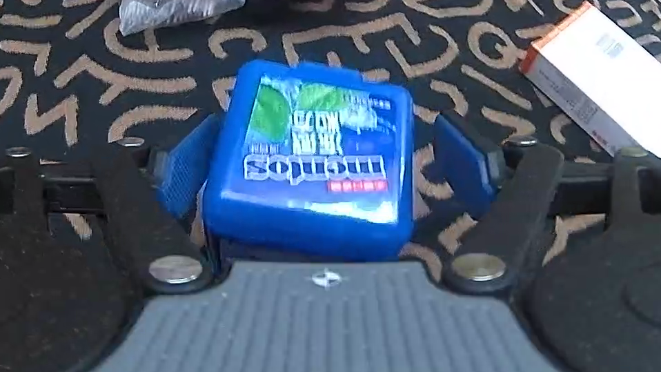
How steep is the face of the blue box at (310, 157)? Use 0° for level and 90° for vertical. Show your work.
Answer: Normal (right, down, forward): [0.09, -0.49, -0.87]
Up: [0.17, -0.44, -0.88]
Result: 5°
